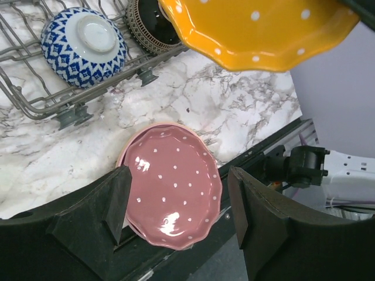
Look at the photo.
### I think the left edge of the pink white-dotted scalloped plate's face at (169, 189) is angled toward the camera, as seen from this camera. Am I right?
yes

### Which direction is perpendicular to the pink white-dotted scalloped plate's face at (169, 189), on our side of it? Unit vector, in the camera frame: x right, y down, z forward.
[0.59, -0.28, -0.76]

